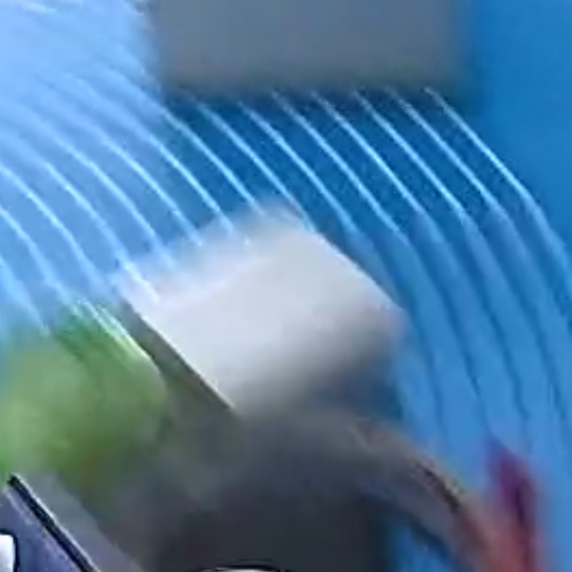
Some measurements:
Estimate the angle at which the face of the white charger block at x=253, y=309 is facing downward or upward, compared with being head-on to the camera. Upward by 46 degrees
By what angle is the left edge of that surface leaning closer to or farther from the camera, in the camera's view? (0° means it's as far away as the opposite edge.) Closer to the camera by 1 degree
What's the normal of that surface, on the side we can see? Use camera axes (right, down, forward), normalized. [0.02, -0.73, -0.68]
